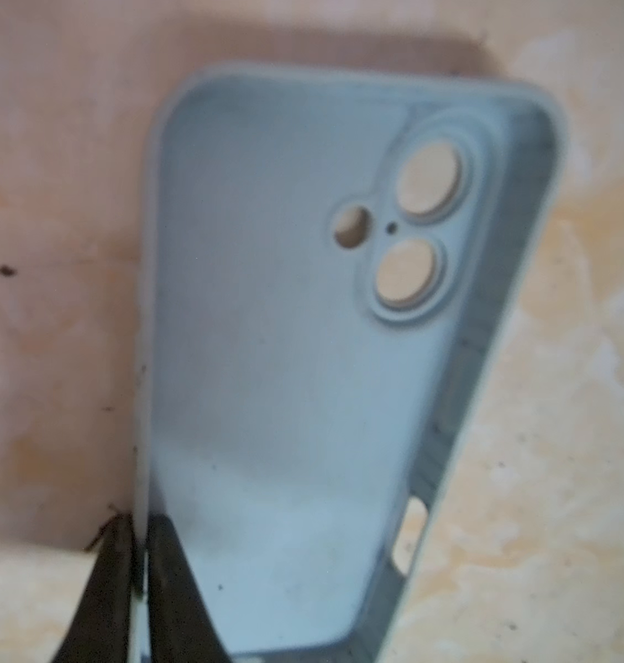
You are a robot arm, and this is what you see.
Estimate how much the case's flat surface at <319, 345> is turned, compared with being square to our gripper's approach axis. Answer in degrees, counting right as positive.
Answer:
7
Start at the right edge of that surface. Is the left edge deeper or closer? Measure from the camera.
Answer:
closer
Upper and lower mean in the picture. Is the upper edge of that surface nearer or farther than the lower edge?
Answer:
nearer
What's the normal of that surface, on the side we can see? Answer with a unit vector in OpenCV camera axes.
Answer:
x=0.51, y=0.32, z=-0.80
